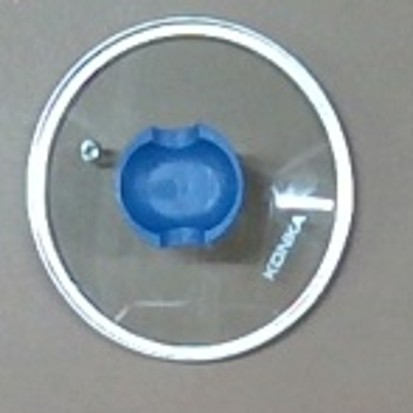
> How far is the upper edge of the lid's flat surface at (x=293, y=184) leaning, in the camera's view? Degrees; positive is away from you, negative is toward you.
5
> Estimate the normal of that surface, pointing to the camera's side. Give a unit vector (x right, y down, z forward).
x=-0.11, y=-0.08, z=-0.99
